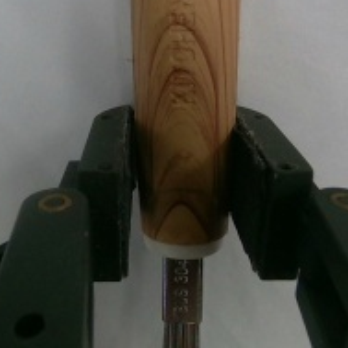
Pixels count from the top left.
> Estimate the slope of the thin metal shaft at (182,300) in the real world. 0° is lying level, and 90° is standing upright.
3°
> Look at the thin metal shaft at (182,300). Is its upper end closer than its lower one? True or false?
True
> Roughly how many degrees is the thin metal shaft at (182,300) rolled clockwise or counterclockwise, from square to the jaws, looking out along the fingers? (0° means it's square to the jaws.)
0°
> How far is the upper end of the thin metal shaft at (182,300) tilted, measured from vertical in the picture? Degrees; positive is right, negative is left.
2
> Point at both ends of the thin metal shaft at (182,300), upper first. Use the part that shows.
(183,256) and (181,347)
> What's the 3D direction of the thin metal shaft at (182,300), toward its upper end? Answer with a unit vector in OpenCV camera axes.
x=0.02, y=-0.91, z=-0.42
